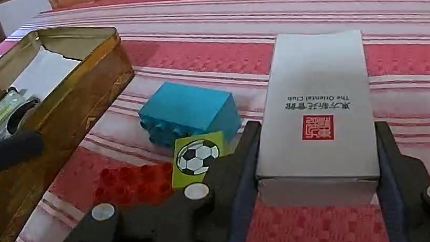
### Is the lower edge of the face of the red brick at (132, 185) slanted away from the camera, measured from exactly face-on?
no

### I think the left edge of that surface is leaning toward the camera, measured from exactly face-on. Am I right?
no

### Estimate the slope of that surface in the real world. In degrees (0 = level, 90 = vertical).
2 deg

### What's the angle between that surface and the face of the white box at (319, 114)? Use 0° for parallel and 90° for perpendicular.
8 deg

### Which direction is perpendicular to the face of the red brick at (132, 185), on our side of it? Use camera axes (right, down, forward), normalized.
x=-0.26, y=-0.69, z=-0.67

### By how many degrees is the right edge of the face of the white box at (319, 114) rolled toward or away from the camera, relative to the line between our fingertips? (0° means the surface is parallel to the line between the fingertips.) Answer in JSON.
{"direction": "toward", "degrees": 3}

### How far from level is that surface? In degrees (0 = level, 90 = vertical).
9 deg

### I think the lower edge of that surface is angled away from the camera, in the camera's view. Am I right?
no

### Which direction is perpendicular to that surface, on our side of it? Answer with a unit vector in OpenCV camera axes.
x=-0.26, y=-0.59, z=-0.76

